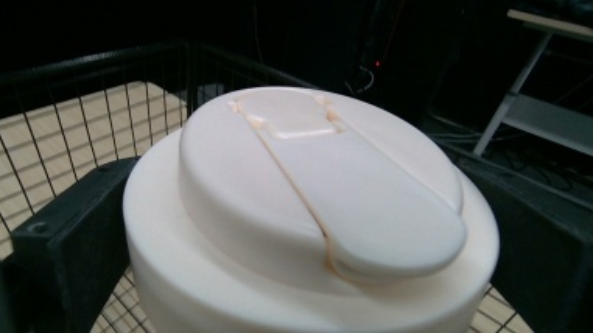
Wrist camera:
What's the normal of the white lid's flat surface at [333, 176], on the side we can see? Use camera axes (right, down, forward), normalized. [0.14, -0.76, -0.64]
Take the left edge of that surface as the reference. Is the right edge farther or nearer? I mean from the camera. Farther.
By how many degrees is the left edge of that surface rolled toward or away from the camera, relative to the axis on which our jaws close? Toward by 4 degrees.
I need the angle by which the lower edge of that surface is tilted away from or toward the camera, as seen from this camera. Toward by 49 degrees.
